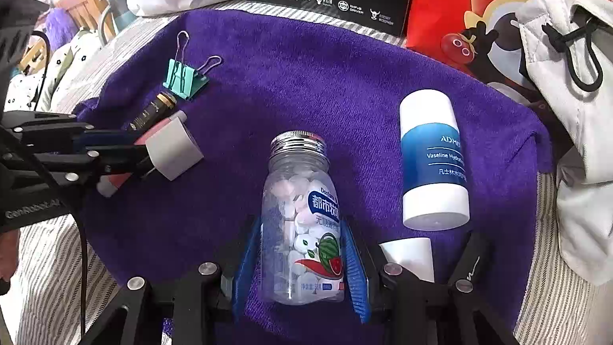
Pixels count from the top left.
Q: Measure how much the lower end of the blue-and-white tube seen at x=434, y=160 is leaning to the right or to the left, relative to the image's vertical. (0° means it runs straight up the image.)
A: Right by 5 degrees.
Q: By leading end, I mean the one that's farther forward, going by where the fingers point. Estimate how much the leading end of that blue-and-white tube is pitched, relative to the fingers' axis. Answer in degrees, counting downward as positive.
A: -49
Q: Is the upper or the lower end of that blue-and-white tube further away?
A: Upper.
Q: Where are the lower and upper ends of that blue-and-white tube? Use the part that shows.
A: x=436, y=231 and x=424, y=89
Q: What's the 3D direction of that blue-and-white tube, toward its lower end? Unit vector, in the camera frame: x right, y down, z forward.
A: x=-0.16, y=0.90, z=-0.40
